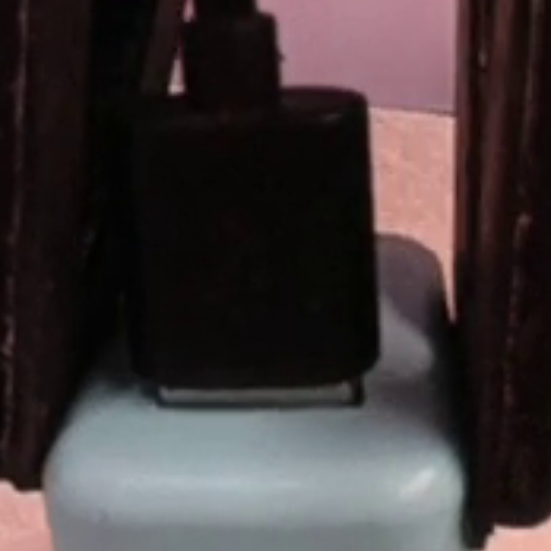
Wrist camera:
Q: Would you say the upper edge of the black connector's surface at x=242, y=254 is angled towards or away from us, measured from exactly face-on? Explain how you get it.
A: Normal (right, down, forward): x=0.05, y=0.20, z=-0.98
Result: towards us
